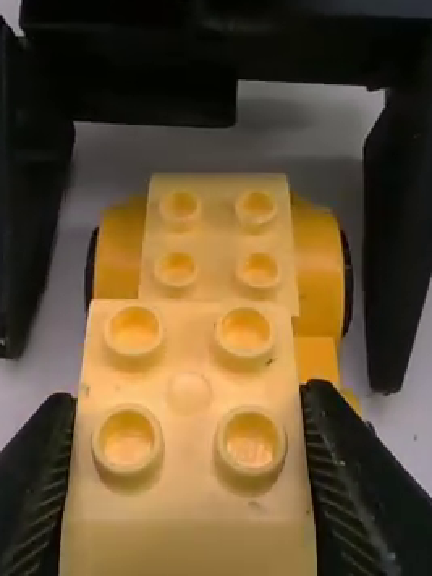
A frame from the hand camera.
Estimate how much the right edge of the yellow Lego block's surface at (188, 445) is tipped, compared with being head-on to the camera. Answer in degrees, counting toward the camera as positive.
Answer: 0
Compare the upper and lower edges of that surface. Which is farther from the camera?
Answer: Upper.
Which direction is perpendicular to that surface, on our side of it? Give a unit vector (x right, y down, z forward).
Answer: x=0.03, y=-0.61, z=-0.79
